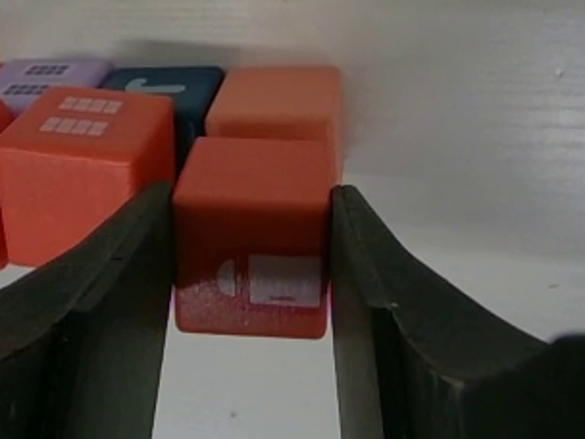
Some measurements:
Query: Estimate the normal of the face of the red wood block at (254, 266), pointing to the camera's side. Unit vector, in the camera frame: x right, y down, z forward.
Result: x=-0.10, y=0.46, z=-0.88
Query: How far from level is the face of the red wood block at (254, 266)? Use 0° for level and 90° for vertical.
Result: 6 degrees.
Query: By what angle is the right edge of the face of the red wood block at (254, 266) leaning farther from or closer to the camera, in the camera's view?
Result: Closer to the camera by 10 degrees.
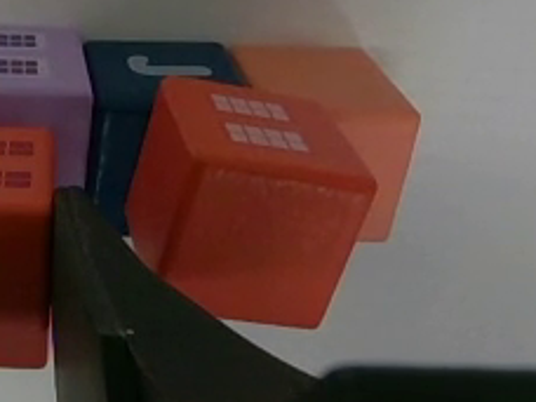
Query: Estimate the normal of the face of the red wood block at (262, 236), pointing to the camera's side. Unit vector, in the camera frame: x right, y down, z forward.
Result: x=0.23, y=0.53, z=-0.81
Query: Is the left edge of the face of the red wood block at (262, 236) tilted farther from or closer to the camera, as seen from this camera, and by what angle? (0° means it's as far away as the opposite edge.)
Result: Closer to the camera by 16 degrees.
